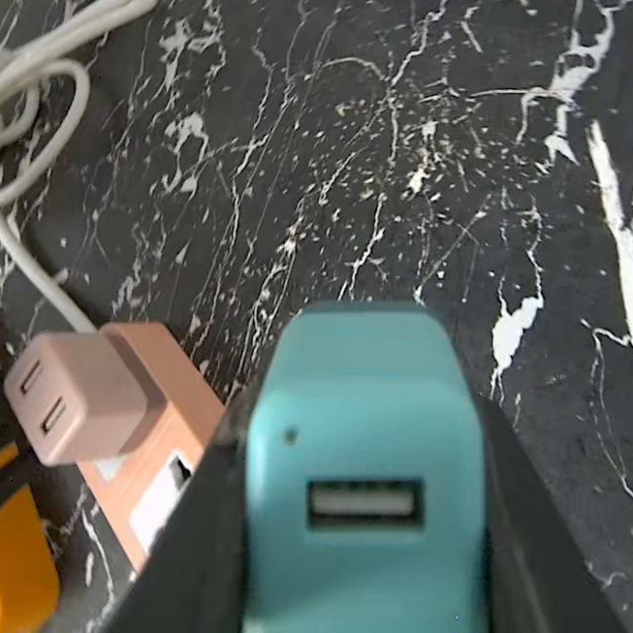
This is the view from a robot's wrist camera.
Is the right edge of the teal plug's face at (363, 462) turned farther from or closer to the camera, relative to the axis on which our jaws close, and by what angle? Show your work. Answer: Normal (right, down, forward): x=-0.07, y=0.26, z=-0.96
Line between the fingertips: x=1.00, y=0.02, z=-0.08
Result: farther by 1 deg
